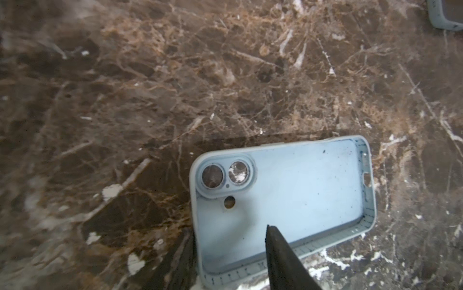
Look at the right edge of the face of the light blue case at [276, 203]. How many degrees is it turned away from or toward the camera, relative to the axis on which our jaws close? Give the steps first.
Normal (right, down, forward): x=0.31, y=-0.03, z=-0.95
Line between the fingertips: x=1.00, y=0.00, z=0.02
Result: 17 degrees away from the camera
